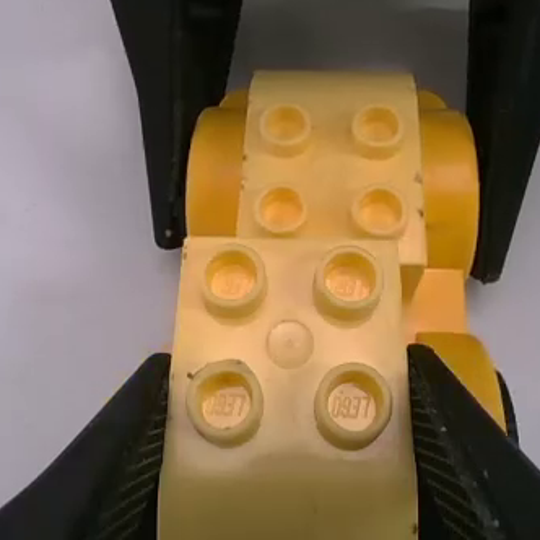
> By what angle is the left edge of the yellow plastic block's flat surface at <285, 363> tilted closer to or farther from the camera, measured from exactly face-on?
3 degrees farther
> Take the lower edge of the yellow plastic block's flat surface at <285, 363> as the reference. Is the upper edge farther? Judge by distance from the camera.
yes
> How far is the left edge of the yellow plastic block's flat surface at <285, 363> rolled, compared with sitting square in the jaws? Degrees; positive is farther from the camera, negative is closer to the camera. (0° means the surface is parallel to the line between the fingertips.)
2
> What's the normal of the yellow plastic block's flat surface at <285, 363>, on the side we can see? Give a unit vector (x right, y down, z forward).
x=-0.06, y=-0.33, z=-0.94
